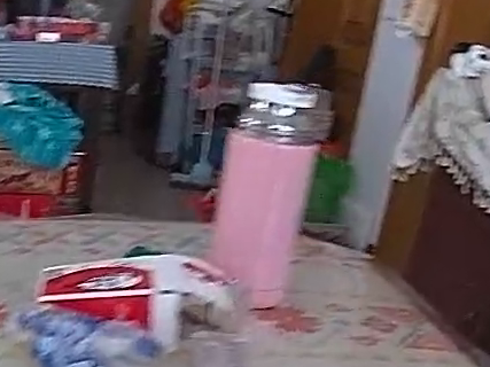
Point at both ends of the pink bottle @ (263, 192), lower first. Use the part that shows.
(245, 305) and (280, 80)
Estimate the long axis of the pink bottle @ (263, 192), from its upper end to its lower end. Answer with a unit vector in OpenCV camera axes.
[-0.14, 0.97, 0.17]
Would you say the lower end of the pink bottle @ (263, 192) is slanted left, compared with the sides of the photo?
Yes
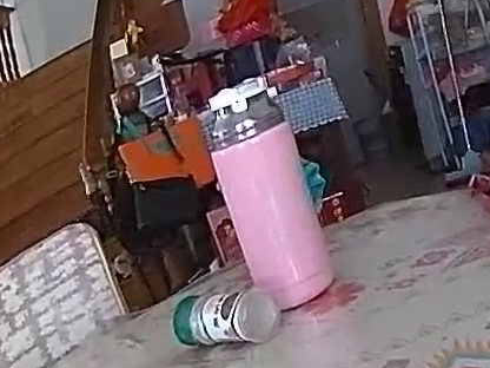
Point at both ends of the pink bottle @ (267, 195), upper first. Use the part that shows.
(235, 86) and (305, 302)
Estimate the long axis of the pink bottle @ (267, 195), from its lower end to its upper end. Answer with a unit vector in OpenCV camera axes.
[-0.36, -0.93, -0.08]
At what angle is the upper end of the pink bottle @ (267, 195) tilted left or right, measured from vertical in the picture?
Left by 18°
